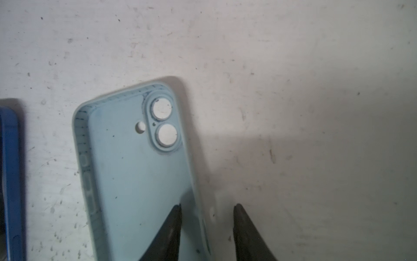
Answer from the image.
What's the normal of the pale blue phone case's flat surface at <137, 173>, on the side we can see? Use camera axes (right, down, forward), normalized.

[-0.06, -0.02, -1.00]

